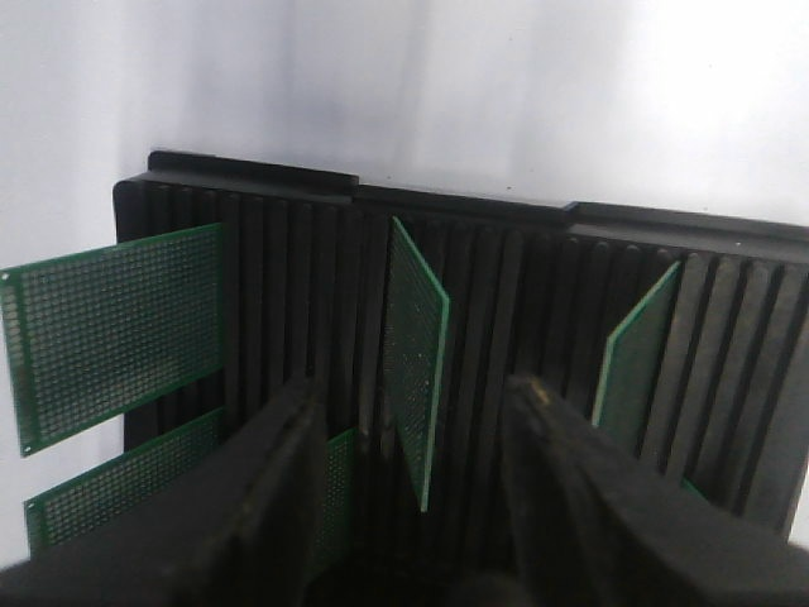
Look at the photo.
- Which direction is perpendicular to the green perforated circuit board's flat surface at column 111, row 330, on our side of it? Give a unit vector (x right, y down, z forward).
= x=0.82, y=0.25, z=-0.51
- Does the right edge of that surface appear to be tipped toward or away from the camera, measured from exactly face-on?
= Away.
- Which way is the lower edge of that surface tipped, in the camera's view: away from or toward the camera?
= Away.
